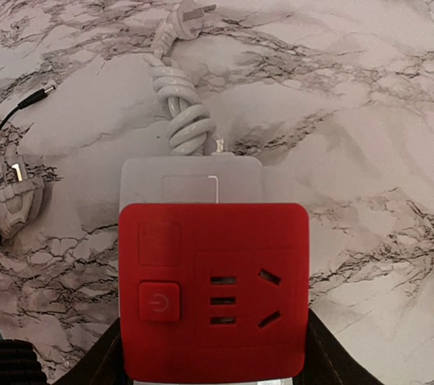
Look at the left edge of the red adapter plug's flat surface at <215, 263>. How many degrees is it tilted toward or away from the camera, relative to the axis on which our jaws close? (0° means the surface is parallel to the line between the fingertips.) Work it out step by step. Normal (right, down, forward): x=0.07, y=-0.16, z=-0.98
Line between the fingertips: x=1.00, y=-0.01, z=0.05
Result: 1 deg toward the camera
